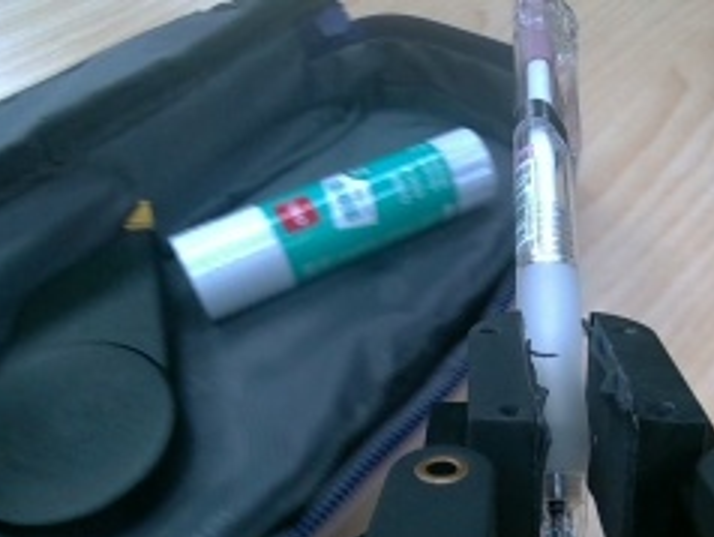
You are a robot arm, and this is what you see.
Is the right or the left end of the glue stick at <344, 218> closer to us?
Left
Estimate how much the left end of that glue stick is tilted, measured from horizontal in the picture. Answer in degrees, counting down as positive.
23
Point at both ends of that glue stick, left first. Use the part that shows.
<191, 285> and <489, 156>
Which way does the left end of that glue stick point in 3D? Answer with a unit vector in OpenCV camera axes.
(-0.88, 0.42, -0.20)
